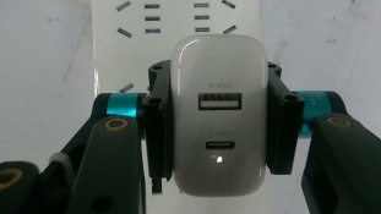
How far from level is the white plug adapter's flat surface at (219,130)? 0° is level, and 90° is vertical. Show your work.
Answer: Normal (right, down, forward): (-0.04, 0.16, -0.99)
Up: (0.07, 0.02, -1.00)
Result: 10 degrees
